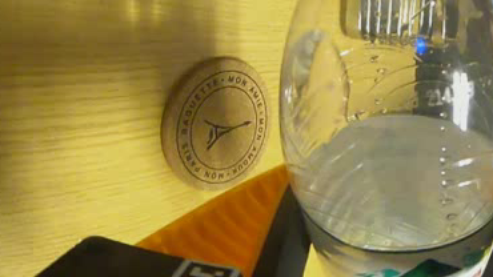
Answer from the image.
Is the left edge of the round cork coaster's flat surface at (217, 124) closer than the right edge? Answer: Yes
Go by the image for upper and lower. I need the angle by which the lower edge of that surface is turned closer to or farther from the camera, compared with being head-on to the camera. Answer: 14° farther from the camera
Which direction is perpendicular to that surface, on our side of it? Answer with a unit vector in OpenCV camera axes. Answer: (0.73, 0.19, -0.66)
